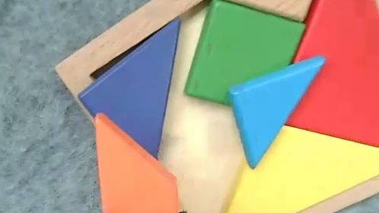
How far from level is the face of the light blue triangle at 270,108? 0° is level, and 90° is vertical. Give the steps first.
Normal (right, down, forward): x=0.14, y=0.27, z=-0.95
Up: x=0.15, y=0.25, z=-0.96
Result: 1°

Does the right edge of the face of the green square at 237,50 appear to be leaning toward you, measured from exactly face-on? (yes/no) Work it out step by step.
Normal (right, down, forward): x=0.13, y=0.24, z=-0.96
Result: no

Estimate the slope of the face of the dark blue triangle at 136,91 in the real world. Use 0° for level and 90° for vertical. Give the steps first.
Normal (right, down, forward): x=0.29, y=0.18, z=-0.94
Up: x=0.15, y=0.25, z=-0.96
Result: 9°

